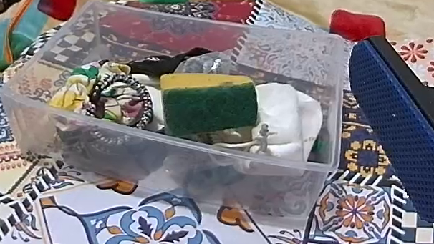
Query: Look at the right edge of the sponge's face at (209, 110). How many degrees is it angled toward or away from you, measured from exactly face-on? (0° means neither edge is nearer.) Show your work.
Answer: Normal (right, down, forward): [0.14, 0.43, -0.89]
Result: away by 8°
